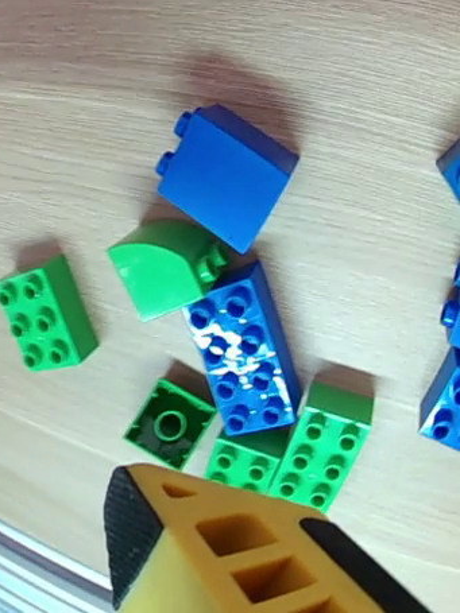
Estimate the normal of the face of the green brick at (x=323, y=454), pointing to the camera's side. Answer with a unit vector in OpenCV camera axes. [-0.28, 0.37, -0.89]
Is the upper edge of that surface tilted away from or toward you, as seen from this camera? toward
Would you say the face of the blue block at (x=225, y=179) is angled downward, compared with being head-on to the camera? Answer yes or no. yes
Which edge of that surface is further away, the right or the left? left
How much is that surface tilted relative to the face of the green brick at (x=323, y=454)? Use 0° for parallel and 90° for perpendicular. 2 deg
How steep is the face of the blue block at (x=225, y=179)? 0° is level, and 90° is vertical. 1 deg
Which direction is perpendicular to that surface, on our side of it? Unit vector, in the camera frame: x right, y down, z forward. [-0.26, 0.39, -0.88]
